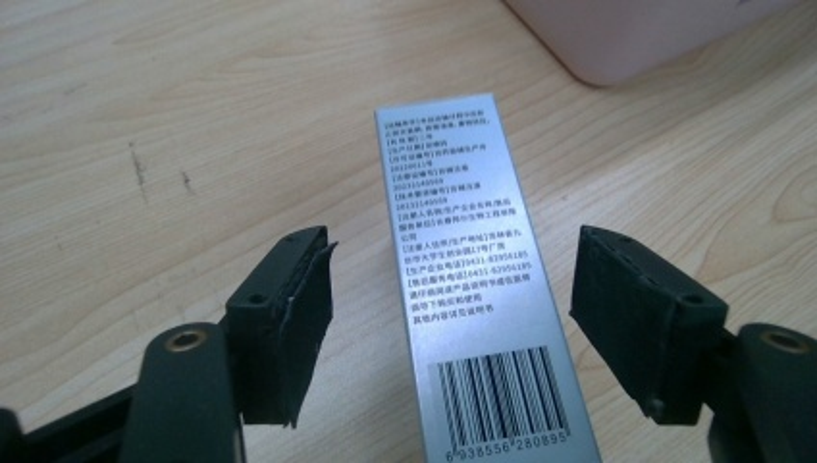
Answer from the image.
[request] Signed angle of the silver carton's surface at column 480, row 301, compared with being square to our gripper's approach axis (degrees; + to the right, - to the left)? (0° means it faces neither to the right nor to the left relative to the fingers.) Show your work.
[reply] Normal (right, down, forward): x=-0.01, y=-0.40, z=-0.92
Fingers: x=0.00, y=-0.30, z=0.95
Result: -1
